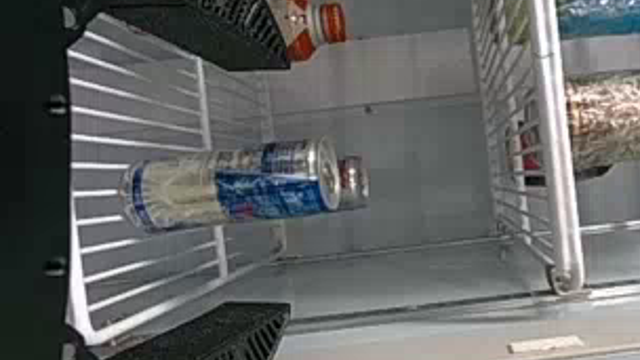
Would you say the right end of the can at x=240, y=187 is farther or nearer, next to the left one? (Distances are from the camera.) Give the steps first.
Ends: right x=339, y=172; left x=123, y=205
Axis, left to right (right, down, forward): (0.95, -0.15, -0.25)
Result: Nearer
